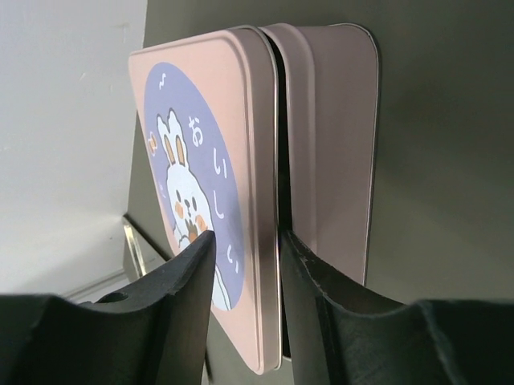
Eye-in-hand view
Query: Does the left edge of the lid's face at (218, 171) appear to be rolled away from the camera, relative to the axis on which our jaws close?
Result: yes
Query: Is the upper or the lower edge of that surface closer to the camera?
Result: upper
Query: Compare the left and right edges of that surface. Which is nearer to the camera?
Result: right
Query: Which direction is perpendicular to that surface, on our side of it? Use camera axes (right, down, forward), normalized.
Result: (-0.84, 0.24, -0.49)
